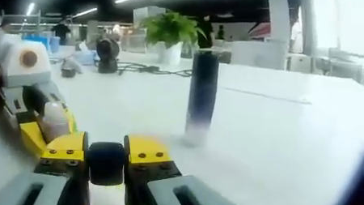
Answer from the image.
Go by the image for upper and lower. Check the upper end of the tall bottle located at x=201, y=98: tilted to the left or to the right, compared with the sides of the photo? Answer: to the right
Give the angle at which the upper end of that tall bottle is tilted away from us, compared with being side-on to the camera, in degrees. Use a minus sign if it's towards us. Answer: -18
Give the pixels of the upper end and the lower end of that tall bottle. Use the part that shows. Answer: x=207, y=50 and x=191, y=144
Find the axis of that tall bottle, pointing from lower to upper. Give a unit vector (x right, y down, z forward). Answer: (0.12, -0.94, -0.33)
